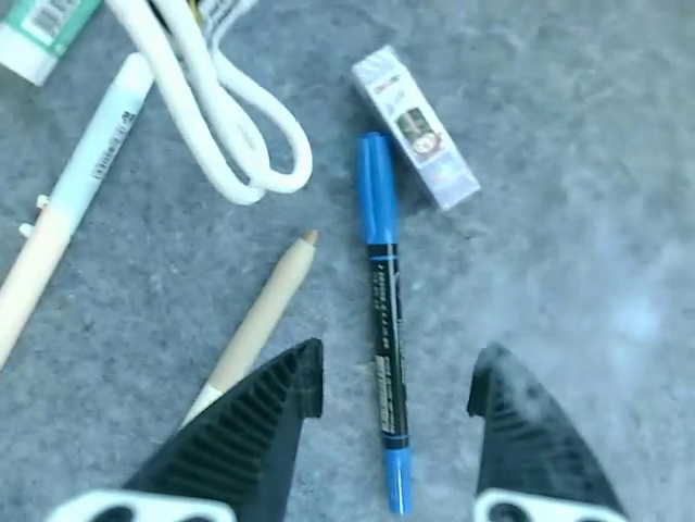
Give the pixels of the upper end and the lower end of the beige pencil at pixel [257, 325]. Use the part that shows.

[316, 231] and [192, 429]

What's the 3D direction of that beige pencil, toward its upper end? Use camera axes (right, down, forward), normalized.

x=0.53, y=-0.85, z=0.02

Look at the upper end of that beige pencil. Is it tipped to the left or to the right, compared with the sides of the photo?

right

